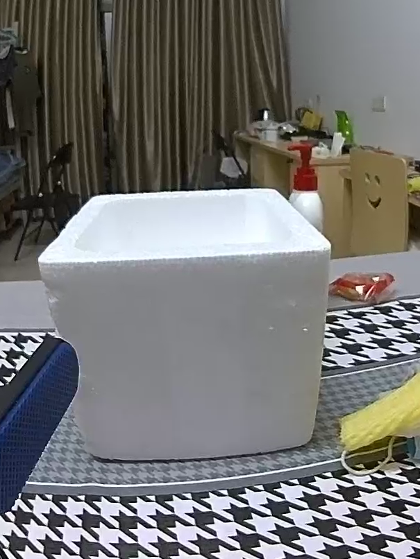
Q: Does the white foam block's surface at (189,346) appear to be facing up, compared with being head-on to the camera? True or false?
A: False
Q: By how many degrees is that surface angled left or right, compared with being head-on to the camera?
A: Right by 3°
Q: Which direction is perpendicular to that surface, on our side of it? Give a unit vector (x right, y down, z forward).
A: (0.08, 0.39, -0.92)
